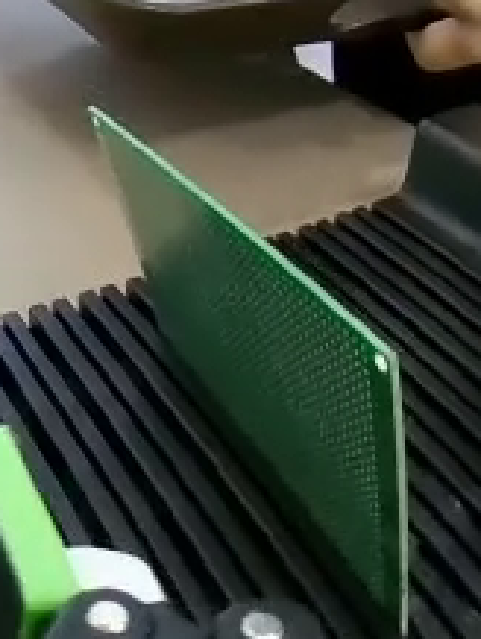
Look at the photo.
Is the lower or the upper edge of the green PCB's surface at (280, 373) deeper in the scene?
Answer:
the lower edge
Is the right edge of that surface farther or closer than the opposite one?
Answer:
closer
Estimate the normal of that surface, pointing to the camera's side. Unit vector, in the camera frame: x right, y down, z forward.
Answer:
(-0.85, 0.45, -0.28)
